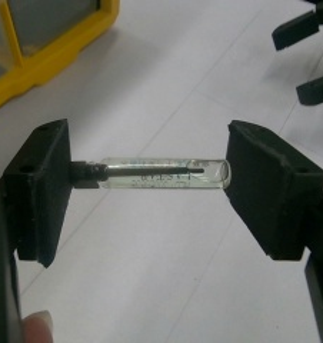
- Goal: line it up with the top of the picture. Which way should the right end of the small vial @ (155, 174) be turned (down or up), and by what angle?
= 0 degrees
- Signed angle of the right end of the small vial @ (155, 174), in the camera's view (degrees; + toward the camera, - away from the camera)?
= -4
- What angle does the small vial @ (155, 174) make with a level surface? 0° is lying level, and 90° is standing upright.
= 4 degrees
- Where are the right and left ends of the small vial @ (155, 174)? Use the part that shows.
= (229, 174) and (84, 173)
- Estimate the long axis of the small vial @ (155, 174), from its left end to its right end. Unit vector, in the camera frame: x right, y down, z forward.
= [1.00, 0.00, 0.09]
